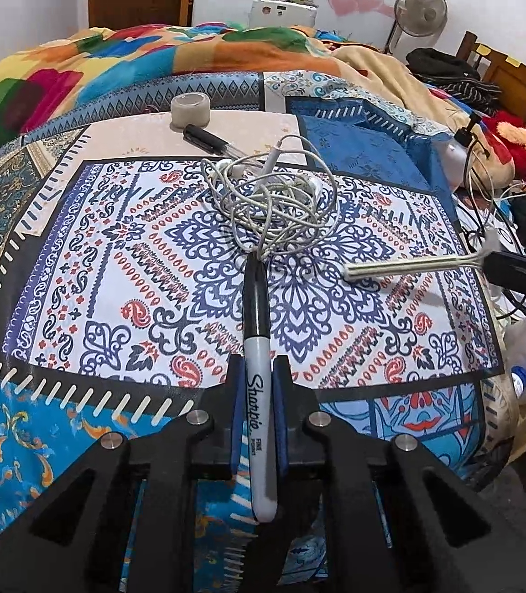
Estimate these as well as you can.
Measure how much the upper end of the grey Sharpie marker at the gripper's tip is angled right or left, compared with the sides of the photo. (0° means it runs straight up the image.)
Left by 2 deg.
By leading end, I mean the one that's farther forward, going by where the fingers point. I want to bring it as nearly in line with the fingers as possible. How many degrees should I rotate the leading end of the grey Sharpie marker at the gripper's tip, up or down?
Turn it down by 45 deg.
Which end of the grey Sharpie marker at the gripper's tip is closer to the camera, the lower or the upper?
Lower.
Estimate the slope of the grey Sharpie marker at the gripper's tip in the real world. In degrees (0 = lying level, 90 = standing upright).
1 deg.
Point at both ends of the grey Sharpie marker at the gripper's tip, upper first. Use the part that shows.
(254, 251) and (264, 522)
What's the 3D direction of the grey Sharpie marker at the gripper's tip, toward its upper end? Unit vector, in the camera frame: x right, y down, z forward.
(-0.04, -0.87, 0.48)
